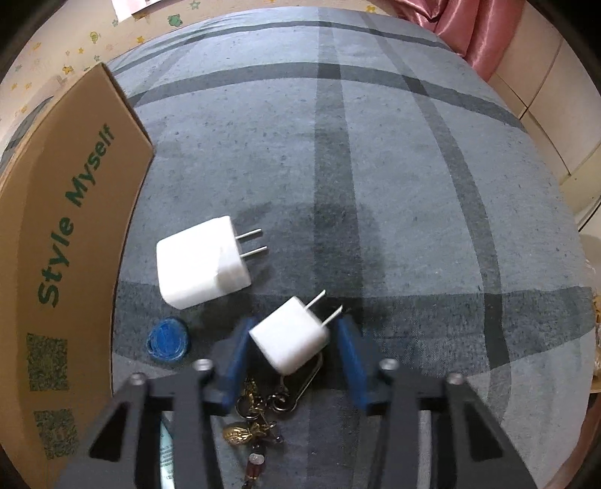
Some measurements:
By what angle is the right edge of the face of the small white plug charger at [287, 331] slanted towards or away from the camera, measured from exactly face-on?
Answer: 4° towards the camera
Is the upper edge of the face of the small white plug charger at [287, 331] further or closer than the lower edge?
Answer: further
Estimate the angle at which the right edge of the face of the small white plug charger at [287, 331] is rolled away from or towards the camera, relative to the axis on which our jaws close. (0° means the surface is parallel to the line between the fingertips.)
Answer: 2° towards the camera
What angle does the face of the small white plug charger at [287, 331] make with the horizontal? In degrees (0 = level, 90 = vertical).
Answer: 11°
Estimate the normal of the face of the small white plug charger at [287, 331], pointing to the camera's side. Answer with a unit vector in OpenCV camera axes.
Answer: (-0.02, -0.57, -0.82)
